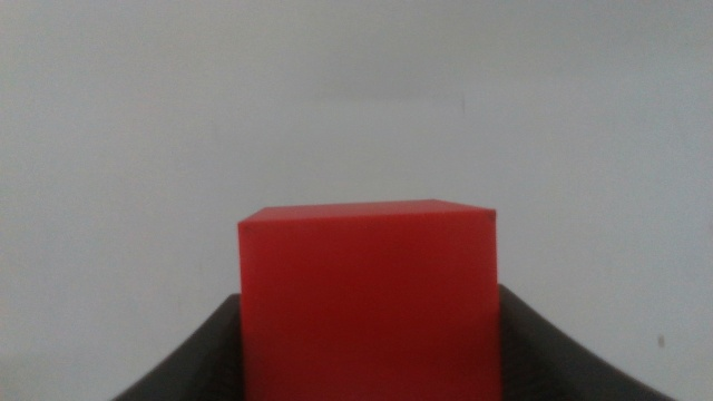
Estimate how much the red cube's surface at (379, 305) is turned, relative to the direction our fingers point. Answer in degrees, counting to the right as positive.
4
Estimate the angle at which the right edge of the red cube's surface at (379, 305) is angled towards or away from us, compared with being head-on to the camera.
away from us by 6 degrees
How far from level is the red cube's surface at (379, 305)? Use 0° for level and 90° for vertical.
3 degrees
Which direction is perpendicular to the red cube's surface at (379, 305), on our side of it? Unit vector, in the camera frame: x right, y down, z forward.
(0.06, -0.03, -1.00)
